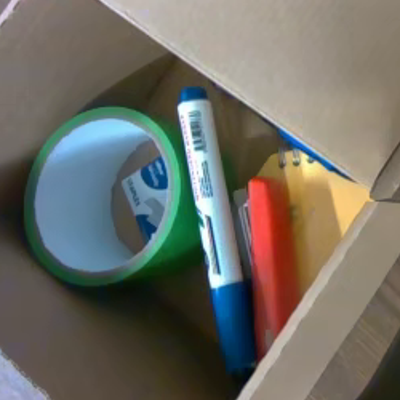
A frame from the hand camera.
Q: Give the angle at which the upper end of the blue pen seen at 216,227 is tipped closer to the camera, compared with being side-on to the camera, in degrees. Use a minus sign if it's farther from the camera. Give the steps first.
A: Ends: upper 191,87; lower 245,374
Axis, lower to upper (right, down, forward): (-0.19, -0.97, 0.11)
Result: -4
